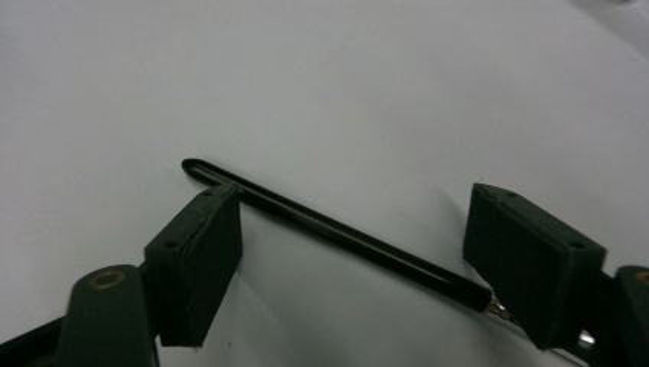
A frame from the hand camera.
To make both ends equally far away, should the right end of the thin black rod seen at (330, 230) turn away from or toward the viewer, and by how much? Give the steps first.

Ends: right (489, 305); left (184, 160)
Axis, left to right (right, down, forward): [0.90, 0.41, -0.15]
Result: Turn it 5° away from the viewer

